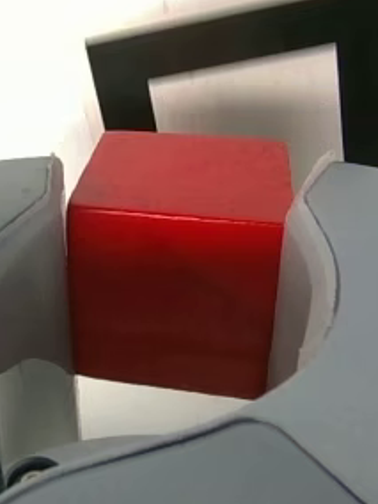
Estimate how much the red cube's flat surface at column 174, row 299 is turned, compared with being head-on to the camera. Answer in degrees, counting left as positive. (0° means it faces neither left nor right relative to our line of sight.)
4
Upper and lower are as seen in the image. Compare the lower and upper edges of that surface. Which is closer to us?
The upper edge
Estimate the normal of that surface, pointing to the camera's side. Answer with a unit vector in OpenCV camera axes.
(-0.04, 0.43, -0.90)
